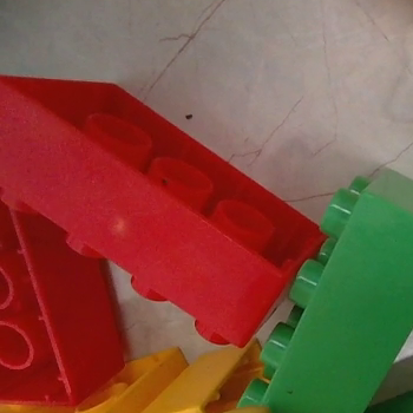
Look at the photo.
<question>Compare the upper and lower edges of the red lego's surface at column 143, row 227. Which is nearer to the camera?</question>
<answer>upper</answer>
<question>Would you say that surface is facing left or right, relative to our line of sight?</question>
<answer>left</answer>
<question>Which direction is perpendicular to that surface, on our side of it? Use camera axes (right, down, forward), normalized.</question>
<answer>(-0.43, 0.20, -0.88)</answer>
